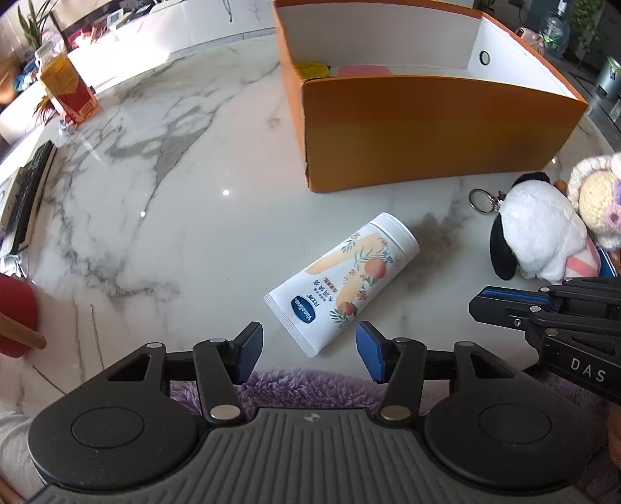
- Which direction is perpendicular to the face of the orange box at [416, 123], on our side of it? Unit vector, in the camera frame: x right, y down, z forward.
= [0.17, 0.89, -0.43]
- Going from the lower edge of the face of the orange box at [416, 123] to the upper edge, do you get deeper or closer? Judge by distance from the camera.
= Closer
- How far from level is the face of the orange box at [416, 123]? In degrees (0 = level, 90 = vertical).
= 89°
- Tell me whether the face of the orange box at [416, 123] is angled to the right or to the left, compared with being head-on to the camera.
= Right
